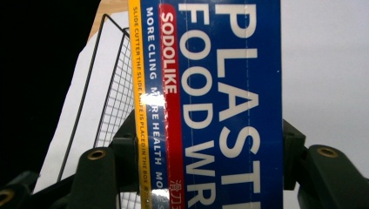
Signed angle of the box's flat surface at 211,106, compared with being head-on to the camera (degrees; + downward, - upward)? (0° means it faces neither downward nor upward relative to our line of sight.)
7
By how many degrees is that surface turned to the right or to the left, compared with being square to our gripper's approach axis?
1 deg to the right
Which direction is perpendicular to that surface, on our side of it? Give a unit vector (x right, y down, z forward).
[0.02, 0.10, -0.99]
